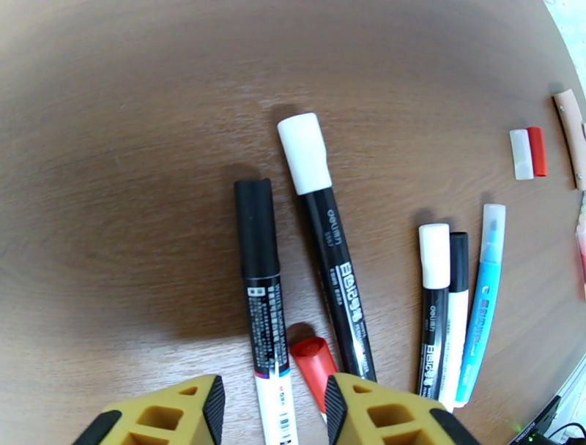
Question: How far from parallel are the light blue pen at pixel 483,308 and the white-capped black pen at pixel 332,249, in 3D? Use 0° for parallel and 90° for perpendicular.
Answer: 22°

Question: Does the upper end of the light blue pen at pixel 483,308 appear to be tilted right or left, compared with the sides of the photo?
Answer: right

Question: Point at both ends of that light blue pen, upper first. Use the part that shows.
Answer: 494,204 and 456,407

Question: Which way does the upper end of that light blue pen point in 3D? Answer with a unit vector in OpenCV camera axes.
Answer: [0.10, -0.99, 0.05]

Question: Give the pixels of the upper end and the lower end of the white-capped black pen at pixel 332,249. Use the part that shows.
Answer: 295,115 and 361,384

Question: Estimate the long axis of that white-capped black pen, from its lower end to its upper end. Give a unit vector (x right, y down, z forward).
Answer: [-0.26, -0.96, -0.06]

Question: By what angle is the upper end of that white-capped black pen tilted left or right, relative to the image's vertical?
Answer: 14° left

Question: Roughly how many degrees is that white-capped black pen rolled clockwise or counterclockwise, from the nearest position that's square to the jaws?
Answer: 17° counterclockwise

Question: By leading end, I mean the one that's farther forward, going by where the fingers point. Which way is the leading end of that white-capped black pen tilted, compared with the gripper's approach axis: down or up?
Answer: up

